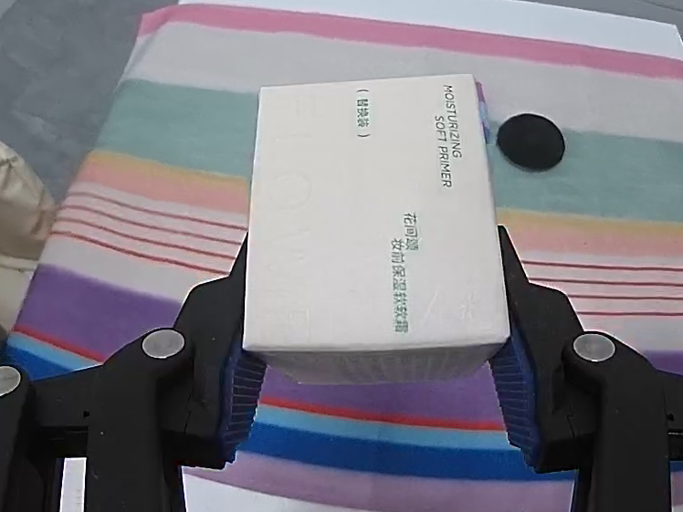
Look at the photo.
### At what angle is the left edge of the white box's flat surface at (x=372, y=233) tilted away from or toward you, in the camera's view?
away from me by 5°

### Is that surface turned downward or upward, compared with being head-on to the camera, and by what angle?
upward by 20°

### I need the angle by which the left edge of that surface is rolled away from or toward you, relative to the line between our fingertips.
away from me by 5°

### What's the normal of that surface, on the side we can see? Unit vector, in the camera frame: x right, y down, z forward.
[-0.13, -0.30, -0.95]

